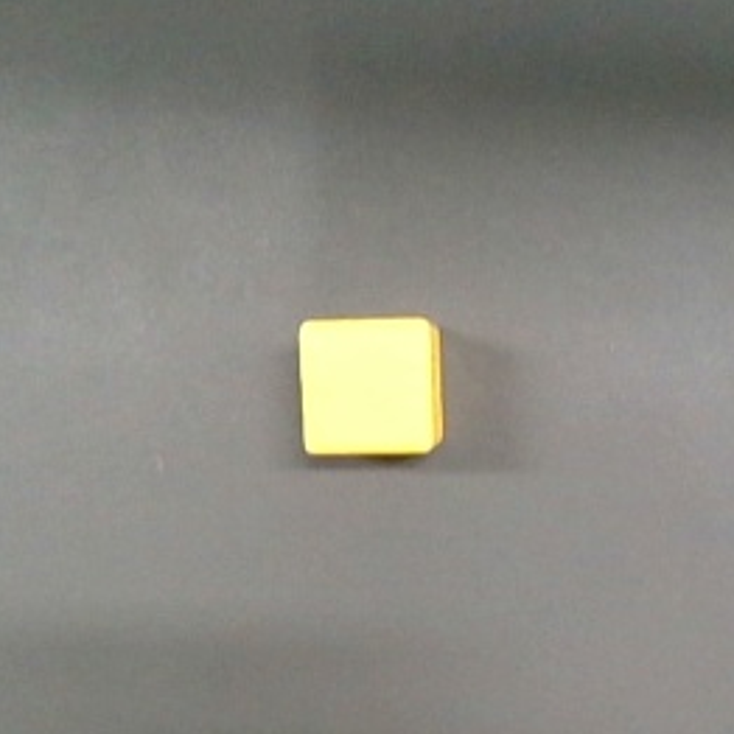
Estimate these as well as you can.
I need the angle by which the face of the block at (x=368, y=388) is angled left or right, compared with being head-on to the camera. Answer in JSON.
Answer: {"direction": "left", "degrees": 7}
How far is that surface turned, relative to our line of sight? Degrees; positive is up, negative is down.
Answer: -1
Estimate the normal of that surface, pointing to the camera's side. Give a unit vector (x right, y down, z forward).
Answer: (-0.13, 0.00, -0.99)
